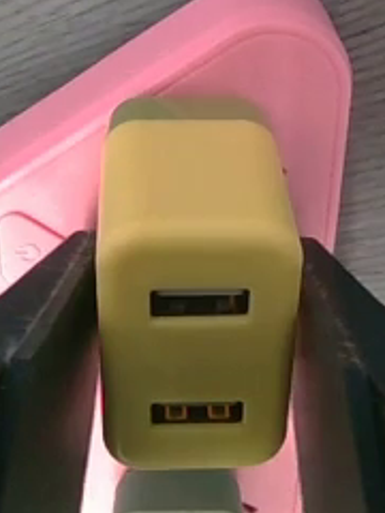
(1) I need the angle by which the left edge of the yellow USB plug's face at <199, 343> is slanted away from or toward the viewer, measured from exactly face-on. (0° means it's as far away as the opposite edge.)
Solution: 3 degrees toward
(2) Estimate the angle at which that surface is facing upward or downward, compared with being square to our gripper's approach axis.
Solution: 24 degrees up
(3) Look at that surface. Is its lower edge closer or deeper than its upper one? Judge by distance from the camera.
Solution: Deeper
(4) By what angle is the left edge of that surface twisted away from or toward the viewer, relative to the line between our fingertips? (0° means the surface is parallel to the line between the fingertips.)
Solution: 3 degrees toward
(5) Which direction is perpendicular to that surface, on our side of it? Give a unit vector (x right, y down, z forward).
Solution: x=0.03, y=0.54, z=-0.84
